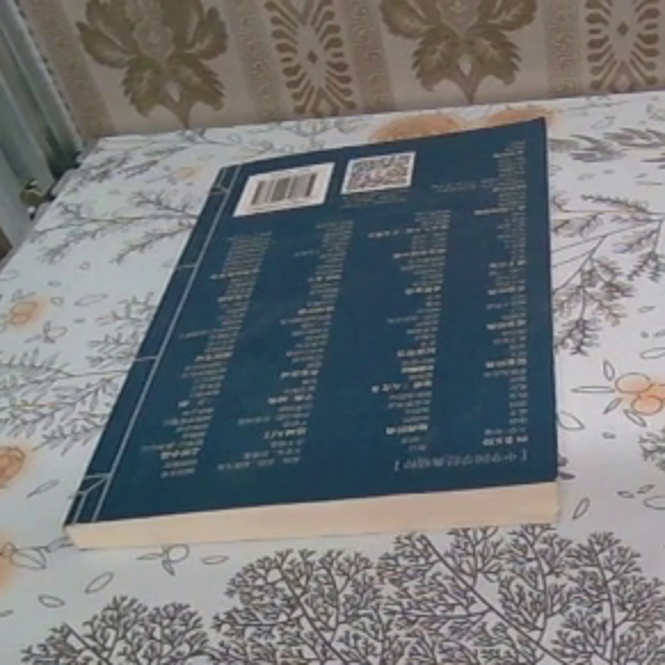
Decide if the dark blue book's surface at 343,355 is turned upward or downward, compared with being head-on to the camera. Upward.
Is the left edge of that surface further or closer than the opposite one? Further.
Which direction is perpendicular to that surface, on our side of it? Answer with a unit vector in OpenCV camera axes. [-0.27, -0.79, -0.55]
